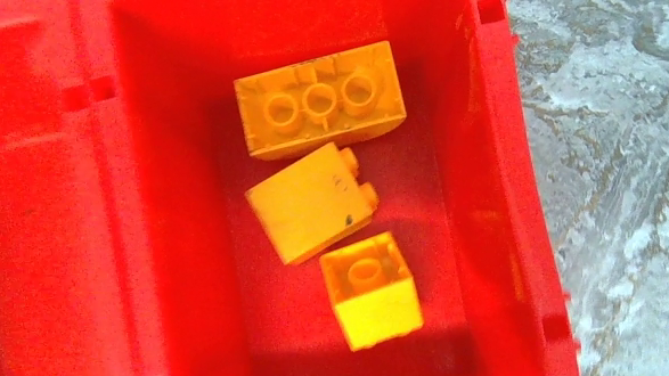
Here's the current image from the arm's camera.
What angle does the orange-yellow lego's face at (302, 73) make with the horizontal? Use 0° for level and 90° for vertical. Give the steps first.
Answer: Normal (right, down, forward): [-0.05, -0.15, -0.99]
Up: [-0.05, -0.17, -0.98]
Result: 2 degrees
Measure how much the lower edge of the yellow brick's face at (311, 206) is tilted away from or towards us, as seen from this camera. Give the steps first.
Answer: Normal (right, down, forward): [0.00, -0.17, -0.99]
Result: Towards by 7 degrees
